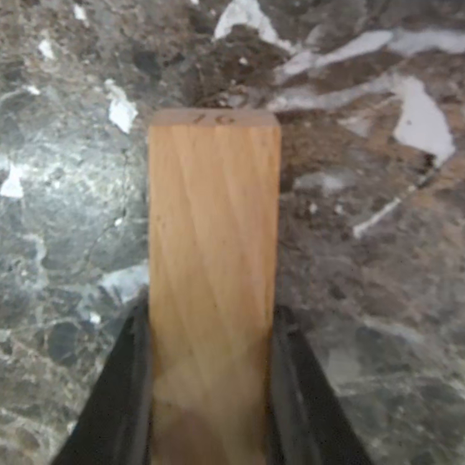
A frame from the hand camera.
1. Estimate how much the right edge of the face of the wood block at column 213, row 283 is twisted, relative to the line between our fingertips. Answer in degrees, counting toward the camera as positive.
0
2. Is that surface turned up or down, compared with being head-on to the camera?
Down.
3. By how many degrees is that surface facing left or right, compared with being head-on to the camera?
Right by 1°.
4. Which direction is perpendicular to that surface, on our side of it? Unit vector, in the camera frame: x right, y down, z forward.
x=0.05, y=0.39, z=-0.92
